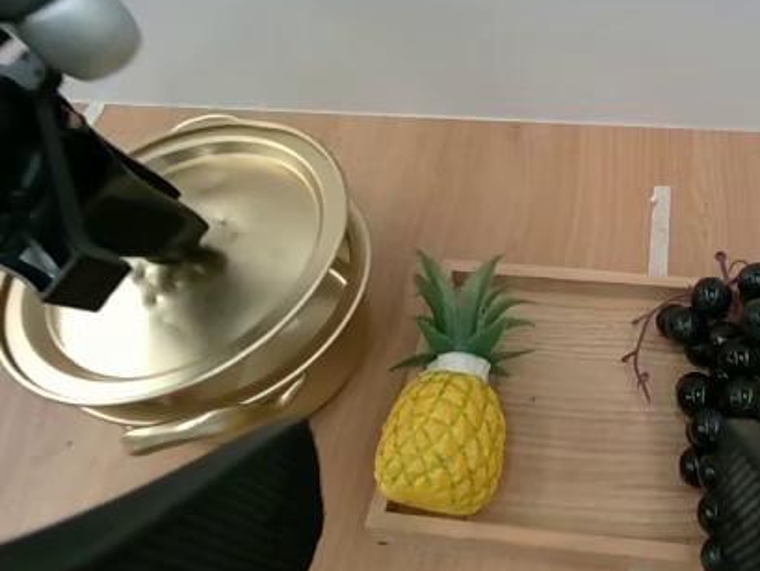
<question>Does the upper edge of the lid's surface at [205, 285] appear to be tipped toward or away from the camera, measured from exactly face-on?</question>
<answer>Away</answer>
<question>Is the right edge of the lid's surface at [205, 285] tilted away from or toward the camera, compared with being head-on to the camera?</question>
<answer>Toward</answer>
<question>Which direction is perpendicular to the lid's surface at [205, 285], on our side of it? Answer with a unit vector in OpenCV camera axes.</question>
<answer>[-0.29, -0.57, -0.77]</answer>
